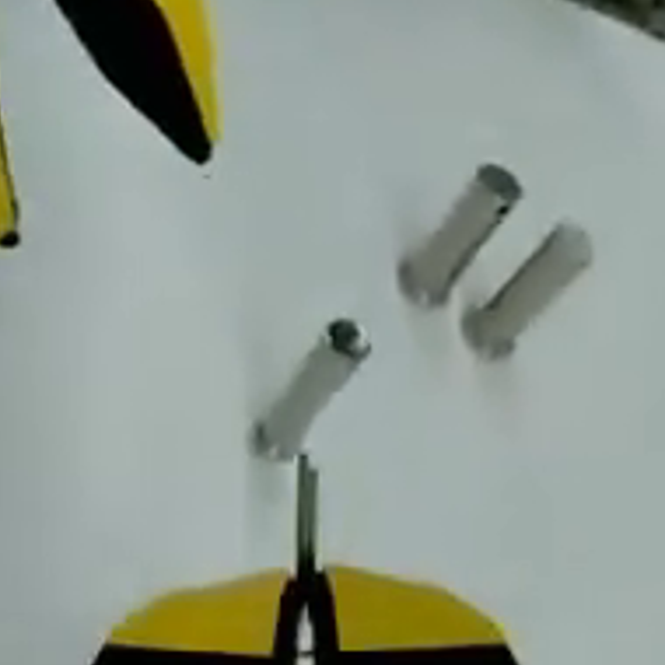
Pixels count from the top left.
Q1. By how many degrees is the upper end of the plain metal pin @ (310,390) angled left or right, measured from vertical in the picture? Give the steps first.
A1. Ends: upper (357,325); lower (263,455)
Result: 36 deg right

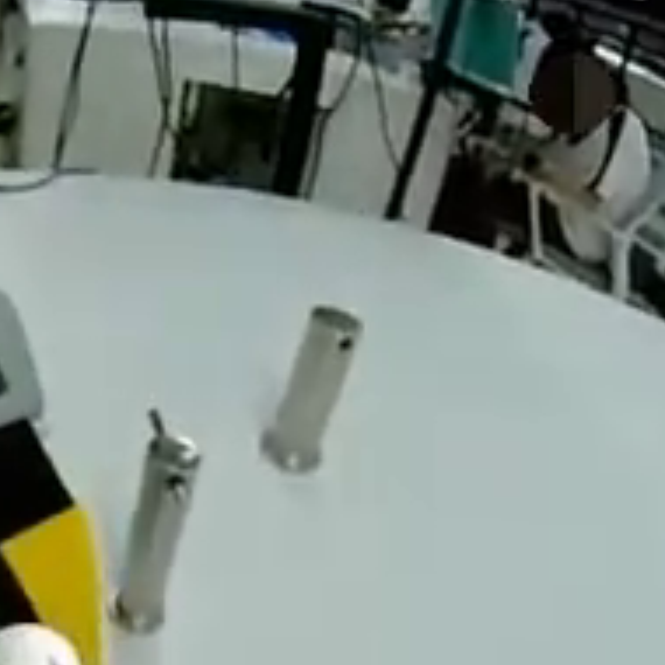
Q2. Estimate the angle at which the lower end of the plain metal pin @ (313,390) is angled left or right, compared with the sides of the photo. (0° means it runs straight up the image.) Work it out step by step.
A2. Ends: lower (284,470); upper (341,309)
Result: 20 deg left

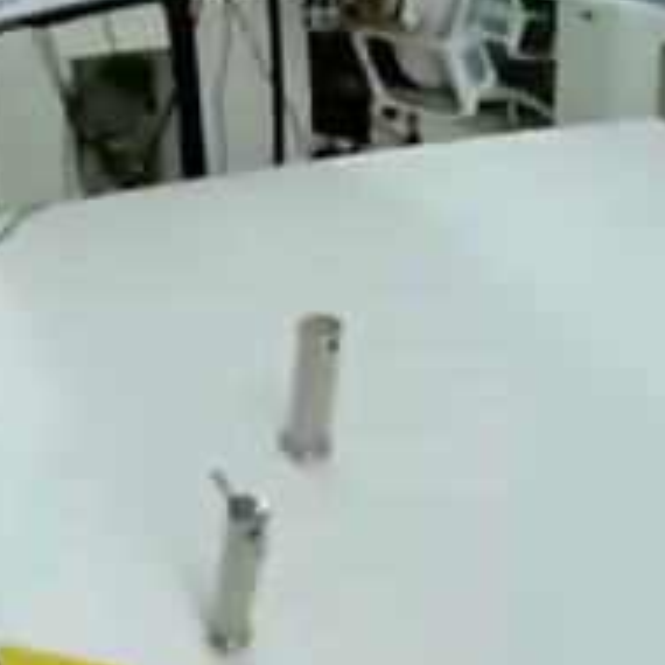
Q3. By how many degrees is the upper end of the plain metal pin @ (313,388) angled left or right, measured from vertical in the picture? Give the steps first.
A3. Ends: upper (321,312); lower (302,463)
Result: 7 deg right

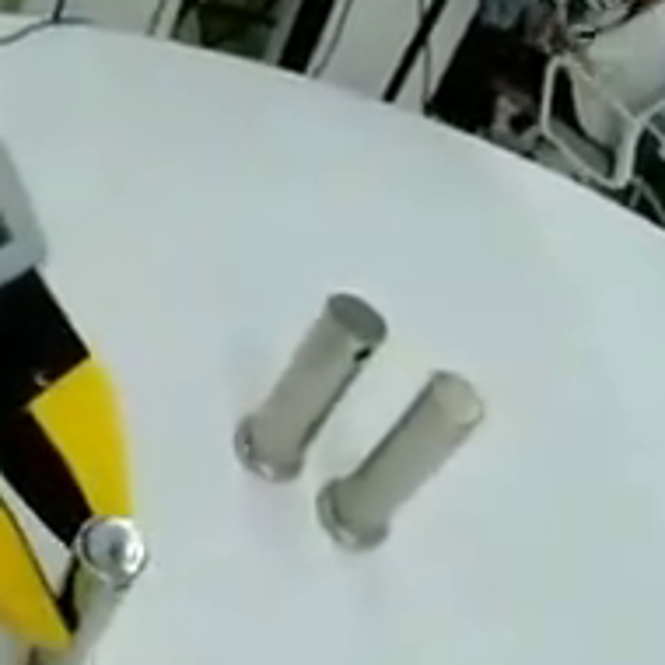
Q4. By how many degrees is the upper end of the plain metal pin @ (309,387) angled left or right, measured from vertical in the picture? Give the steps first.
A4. Ends: upper (367,303); lower (251,471)
Result: 35 deg right

